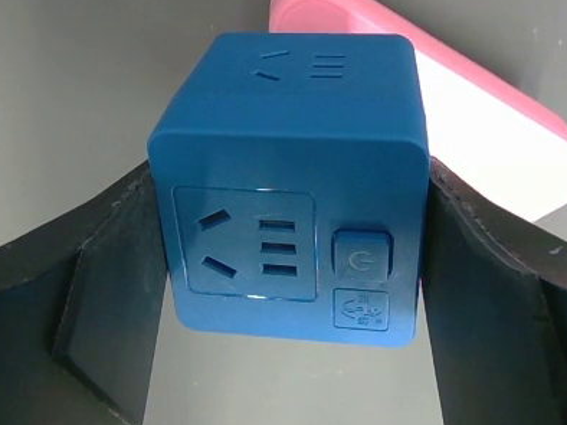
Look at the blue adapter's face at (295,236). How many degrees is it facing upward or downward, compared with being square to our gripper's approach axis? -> 27° upward
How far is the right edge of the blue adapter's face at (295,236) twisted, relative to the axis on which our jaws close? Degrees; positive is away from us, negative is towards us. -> -6
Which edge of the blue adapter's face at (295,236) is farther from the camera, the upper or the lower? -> the lower edge
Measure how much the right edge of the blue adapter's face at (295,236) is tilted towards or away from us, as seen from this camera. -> 9° towards us
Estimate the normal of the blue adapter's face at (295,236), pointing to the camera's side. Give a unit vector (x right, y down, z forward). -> x=-0.14, y=0.57, z=-0.81
